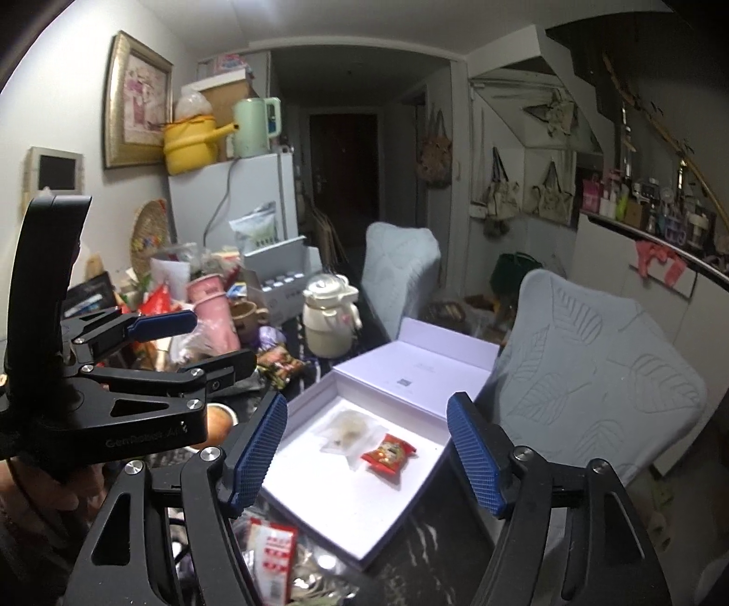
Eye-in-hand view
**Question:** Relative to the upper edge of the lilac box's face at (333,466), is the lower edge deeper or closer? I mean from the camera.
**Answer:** Closer

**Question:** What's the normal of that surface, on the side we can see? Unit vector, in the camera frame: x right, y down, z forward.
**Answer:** x=-0.03, y=-0.90, z=-0.44

